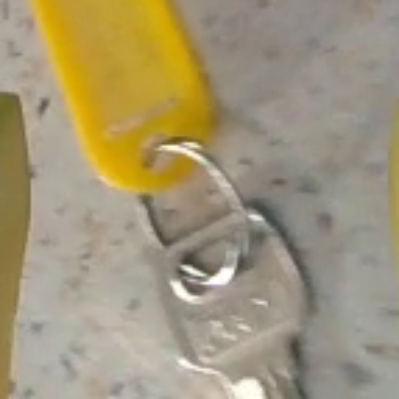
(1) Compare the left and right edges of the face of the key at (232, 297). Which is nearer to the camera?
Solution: Right
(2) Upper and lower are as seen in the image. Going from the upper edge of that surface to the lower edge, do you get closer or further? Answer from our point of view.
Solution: Further
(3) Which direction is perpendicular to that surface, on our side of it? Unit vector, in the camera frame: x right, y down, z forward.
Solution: (-0.56, 0.11, -0.82)
